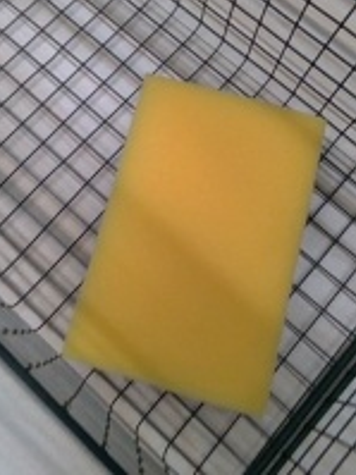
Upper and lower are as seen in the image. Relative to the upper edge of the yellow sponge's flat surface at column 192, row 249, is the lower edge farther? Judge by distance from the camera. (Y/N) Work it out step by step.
Normal (right, down, forward): [0.10, -0.18, -0.98]
Result: N

